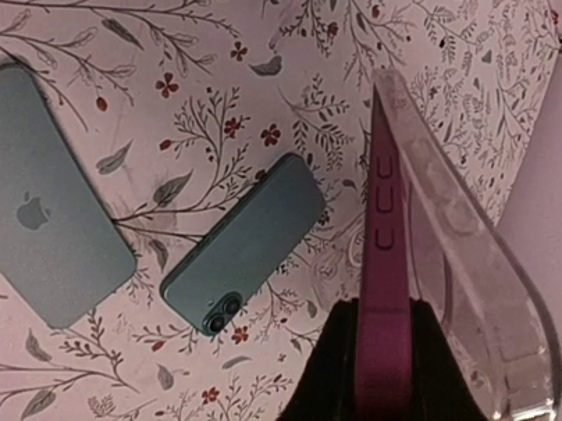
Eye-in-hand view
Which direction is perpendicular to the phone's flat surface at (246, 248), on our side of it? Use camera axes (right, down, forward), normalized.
x=0.65, y=0.33, z=-0.68
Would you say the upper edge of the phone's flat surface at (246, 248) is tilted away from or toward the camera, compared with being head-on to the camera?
Toward
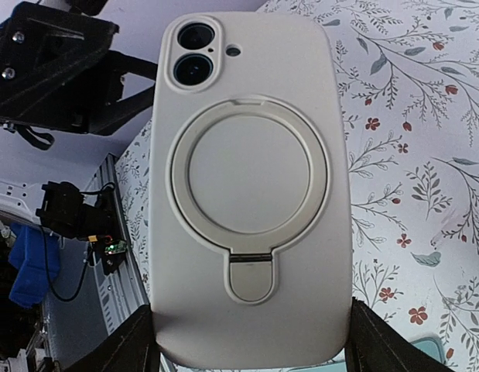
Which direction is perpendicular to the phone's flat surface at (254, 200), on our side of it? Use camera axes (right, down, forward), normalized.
x=-0.02, y=-0.14, z=-0.99
